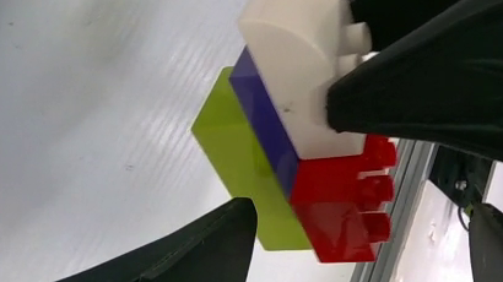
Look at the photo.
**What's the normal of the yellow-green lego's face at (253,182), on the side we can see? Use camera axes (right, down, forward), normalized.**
x=-0.29, y=0.68, z=-0.67

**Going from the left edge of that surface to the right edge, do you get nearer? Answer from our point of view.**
Yes

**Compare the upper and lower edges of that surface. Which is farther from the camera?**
Lower

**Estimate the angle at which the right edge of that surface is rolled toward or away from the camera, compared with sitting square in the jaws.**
Toward by 6 degrees

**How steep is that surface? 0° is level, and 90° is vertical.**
67 degrees

